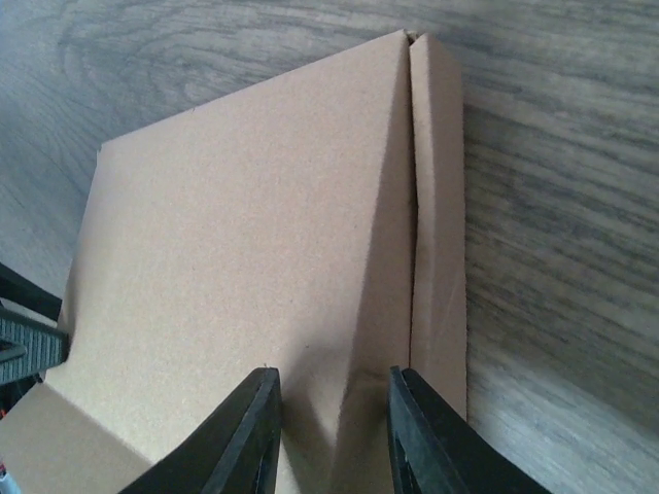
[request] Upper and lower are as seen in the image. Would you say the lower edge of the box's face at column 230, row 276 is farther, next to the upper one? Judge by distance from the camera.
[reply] nope
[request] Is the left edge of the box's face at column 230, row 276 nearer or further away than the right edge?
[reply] further away
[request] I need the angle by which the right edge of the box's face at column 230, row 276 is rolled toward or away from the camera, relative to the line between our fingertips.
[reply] 37 degrees toward
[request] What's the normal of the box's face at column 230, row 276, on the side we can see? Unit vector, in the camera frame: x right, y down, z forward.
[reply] x=-0.61, y=-0.25, z=-0.75
